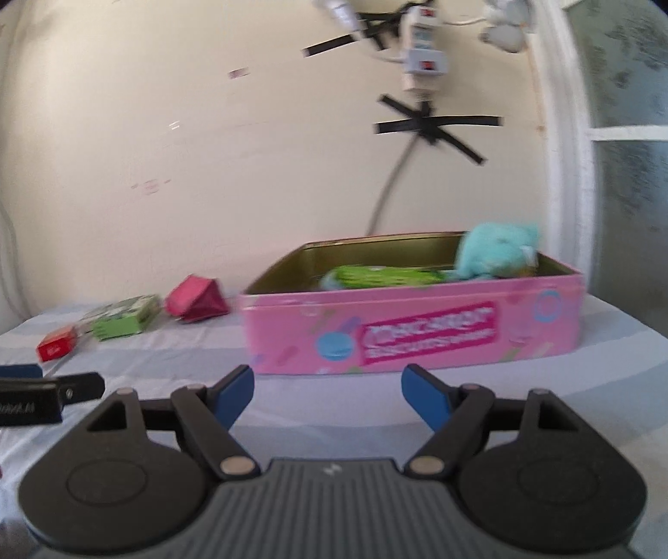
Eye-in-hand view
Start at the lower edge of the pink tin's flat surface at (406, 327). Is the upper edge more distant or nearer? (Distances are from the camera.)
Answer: Nearer
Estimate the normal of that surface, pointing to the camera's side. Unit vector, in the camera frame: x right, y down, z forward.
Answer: x=-0.11, y=0.26, z=-0.96
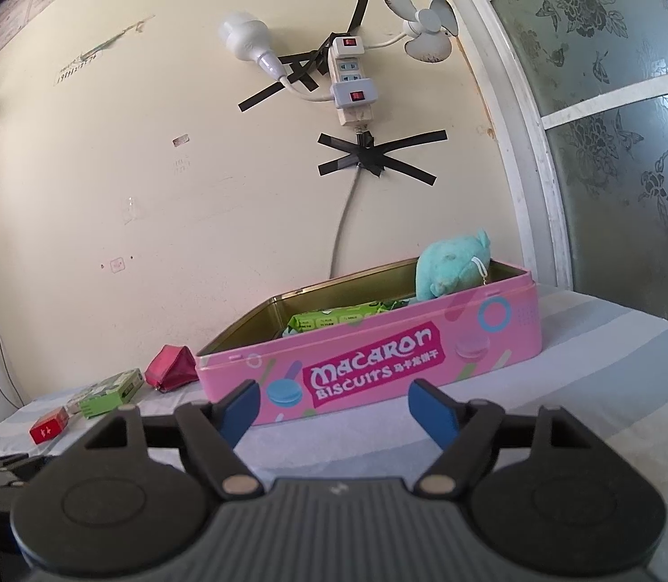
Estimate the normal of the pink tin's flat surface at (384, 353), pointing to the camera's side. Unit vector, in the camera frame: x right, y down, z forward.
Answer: x=-0.06, y=0.17, z=-0.98
